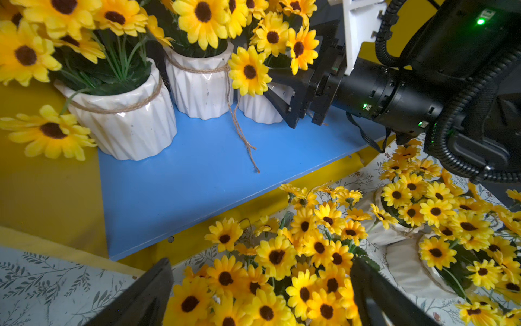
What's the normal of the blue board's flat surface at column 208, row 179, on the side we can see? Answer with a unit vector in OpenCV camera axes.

(0.17, -0.56, -0.81)

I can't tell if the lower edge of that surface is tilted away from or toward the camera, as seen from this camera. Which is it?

Toward

